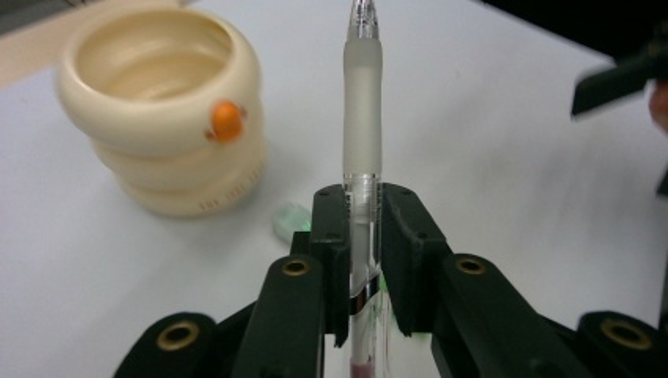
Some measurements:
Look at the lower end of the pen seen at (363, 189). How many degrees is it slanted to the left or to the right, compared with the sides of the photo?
1 deg right
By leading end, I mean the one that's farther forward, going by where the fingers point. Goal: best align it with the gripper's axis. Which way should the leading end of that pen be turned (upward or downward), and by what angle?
turn it 74 deg down
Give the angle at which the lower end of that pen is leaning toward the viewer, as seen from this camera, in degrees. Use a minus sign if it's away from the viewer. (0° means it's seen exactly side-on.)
-1
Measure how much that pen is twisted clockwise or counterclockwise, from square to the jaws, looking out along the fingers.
1 deg CCW
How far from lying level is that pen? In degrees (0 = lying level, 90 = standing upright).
33 deg
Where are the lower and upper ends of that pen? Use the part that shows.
(365, 377) and (361, 0)
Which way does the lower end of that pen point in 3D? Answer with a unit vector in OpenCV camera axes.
[0.01, 1.00, 0.02]
